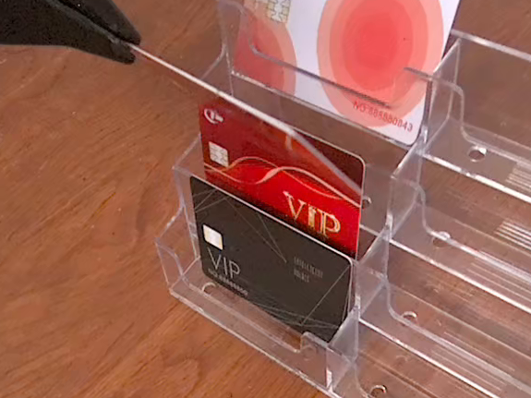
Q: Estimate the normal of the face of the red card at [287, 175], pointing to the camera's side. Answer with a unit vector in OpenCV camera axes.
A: (-0.64, 0.42, -0.64)
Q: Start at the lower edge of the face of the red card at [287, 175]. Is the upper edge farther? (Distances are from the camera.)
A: no
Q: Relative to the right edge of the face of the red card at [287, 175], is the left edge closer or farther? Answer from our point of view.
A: farther
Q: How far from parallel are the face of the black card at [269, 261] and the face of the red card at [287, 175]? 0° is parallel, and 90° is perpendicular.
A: 2°
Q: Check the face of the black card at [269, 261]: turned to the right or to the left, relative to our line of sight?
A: to the left
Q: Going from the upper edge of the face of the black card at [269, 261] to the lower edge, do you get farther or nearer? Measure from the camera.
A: farther
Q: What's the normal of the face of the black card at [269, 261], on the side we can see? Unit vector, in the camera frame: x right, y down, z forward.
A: (-0.65, 0.44, -0.62)
